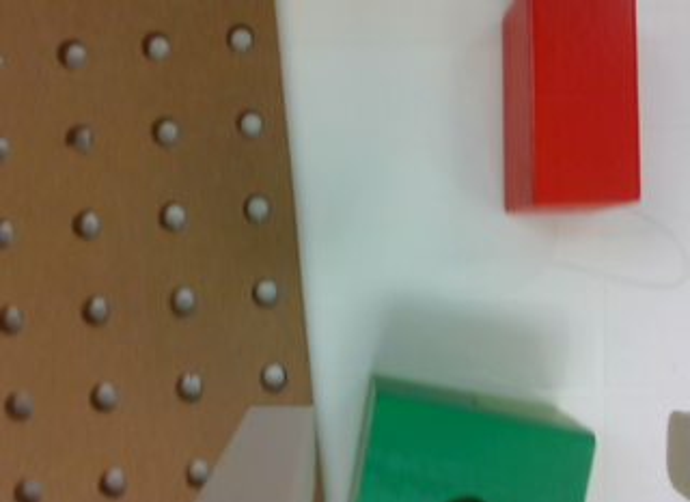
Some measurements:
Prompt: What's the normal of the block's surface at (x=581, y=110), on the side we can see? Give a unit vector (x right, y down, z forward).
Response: x=0.00, y=-0.03, z=-1.00

